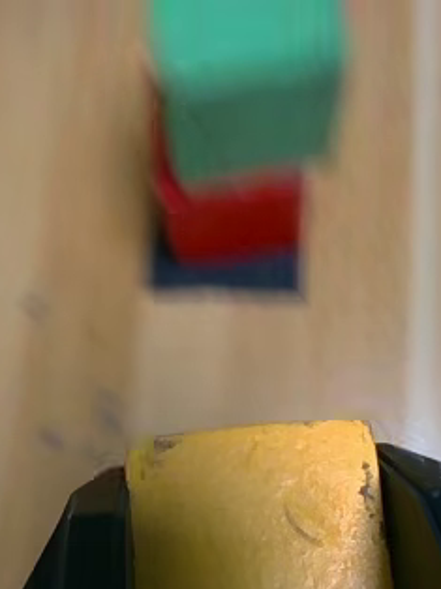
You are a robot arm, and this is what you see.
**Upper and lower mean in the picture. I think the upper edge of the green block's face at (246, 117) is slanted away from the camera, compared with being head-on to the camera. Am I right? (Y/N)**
N

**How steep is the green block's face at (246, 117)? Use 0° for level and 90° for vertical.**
87 degrees.

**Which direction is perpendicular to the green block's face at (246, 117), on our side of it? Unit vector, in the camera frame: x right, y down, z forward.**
x=0.10, y=0.88, z=-0.46

